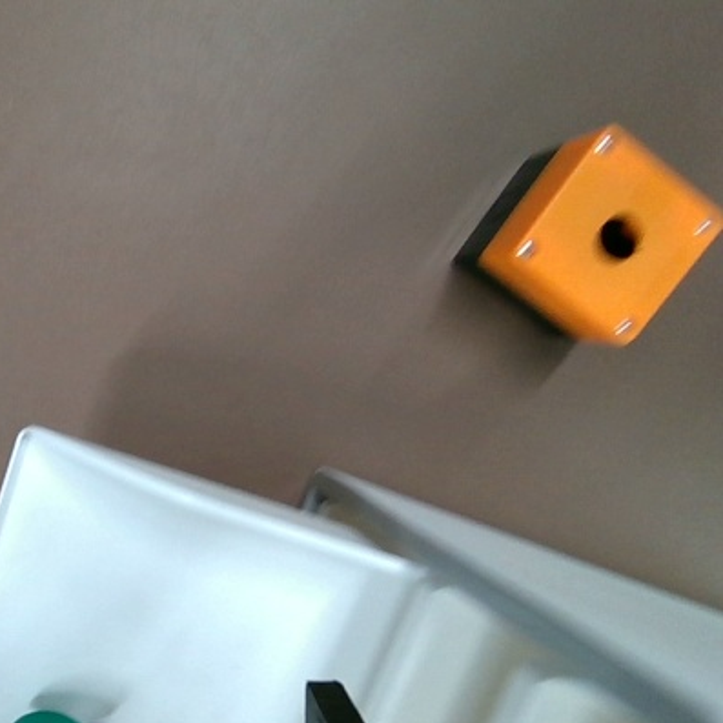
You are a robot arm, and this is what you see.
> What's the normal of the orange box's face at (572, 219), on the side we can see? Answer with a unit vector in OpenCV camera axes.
[0.33, 0.08, -0.94]
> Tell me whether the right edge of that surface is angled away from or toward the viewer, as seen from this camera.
Away.
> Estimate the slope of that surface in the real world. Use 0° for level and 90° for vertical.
1 degree.
